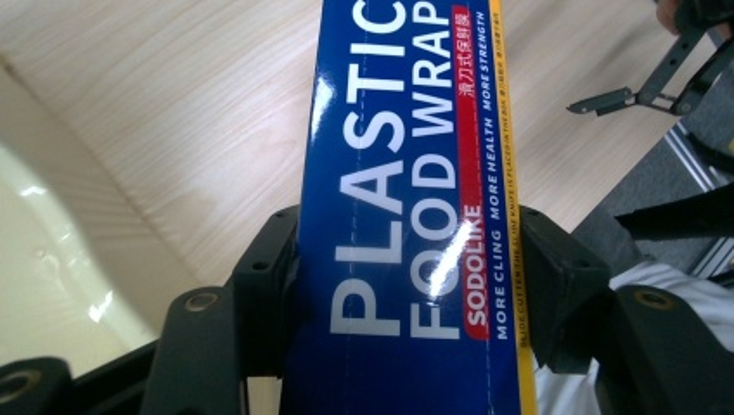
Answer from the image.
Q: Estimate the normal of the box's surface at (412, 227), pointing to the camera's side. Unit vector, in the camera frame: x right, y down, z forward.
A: (0.01, -0.32, -0.95)
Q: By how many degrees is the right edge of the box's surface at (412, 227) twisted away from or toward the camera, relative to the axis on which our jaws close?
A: 1° away
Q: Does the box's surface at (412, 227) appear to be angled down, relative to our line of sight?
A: No
